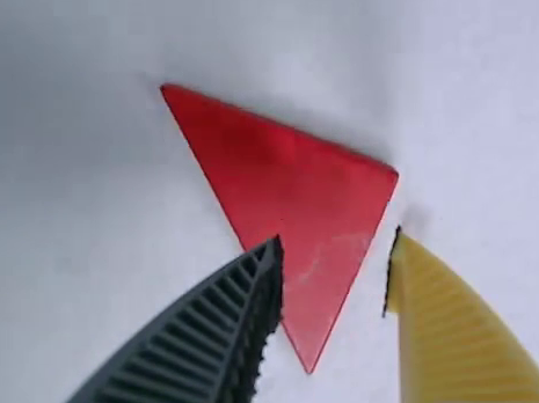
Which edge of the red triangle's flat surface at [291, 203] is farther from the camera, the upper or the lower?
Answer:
lower
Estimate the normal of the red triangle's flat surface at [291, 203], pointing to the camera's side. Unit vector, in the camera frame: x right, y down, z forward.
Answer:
(-0.02, 0.33, -0.94)
